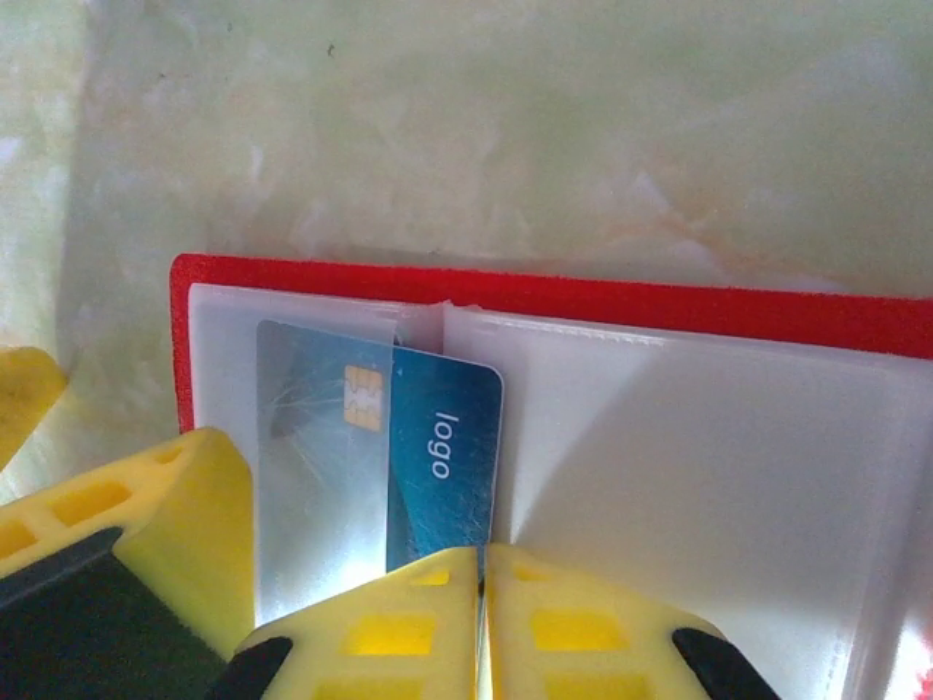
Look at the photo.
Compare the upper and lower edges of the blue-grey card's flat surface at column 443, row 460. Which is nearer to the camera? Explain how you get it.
Normal (right, down, forward): (-0.48, 0.17, -0.86)
Result: the upper edge
